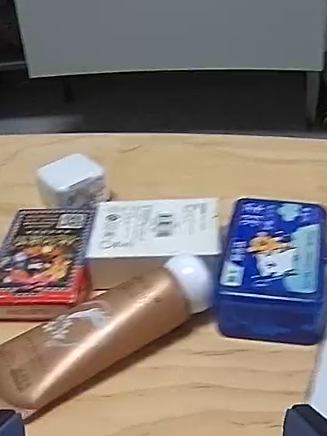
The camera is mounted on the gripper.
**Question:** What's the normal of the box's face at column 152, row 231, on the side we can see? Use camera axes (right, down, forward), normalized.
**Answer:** (-0.07, -0.81, -0.58)

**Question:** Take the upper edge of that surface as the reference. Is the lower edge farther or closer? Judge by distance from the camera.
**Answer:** Closer.

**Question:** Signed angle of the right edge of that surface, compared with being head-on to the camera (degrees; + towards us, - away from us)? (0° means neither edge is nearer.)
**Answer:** 8

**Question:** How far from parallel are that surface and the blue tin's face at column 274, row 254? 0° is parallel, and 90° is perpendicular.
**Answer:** 1 degree.

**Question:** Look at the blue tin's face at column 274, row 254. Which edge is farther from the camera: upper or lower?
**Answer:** Upper.

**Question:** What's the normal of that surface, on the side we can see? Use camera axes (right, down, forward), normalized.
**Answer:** (-0.08, -0.81, -0.58)

